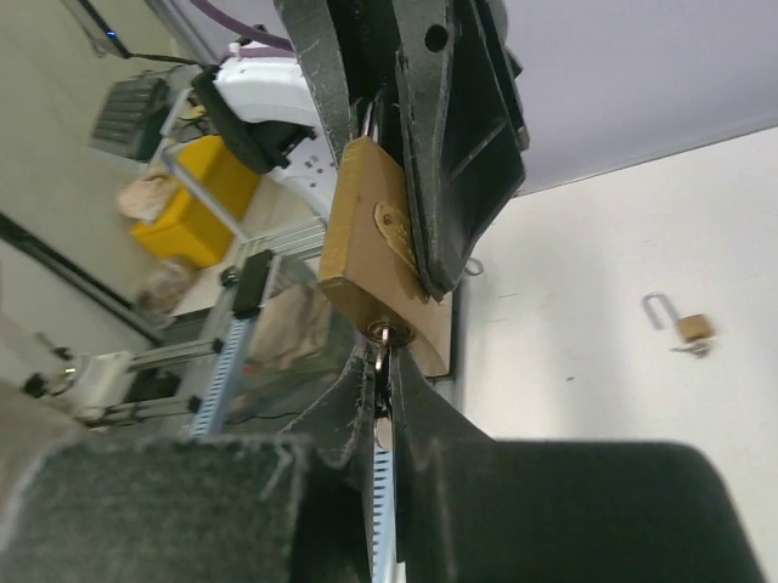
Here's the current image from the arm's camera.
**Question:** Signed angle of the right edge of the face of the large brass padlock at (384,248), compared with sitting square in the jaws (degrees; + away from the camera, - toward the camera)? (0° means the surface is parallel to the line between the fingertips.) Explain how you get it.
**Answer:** Normal (right, down, forward): [0.78, -0.27, -0.57]
Line between the fingertips: [1.00, 0.00, 0.00]
Result: 51

